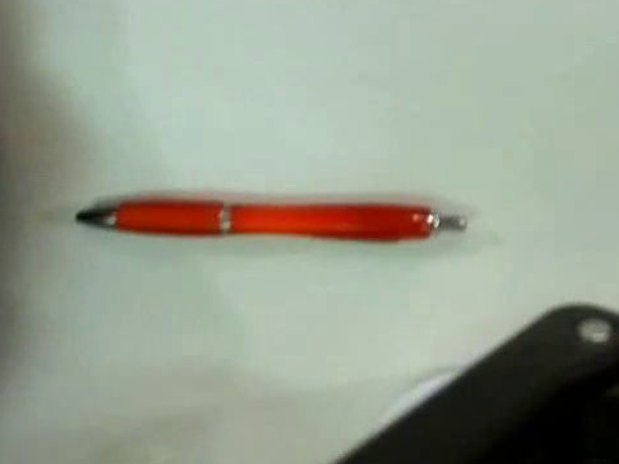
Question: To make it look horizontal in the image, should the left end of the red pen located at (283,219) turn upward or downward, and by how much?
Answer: Turn it 2° down

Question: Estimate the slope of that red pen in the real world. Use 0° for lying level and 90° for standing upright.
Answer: 0°

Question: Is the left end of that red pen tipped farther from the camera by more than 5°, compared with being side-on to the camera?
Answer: Yes

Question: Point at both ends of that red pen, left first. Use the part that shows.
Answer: (76,213) and (465,225)

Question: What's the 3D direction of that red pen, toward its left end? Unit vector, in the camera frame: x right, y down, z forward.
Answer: x=-0.97, y=-0.04, z=0.22

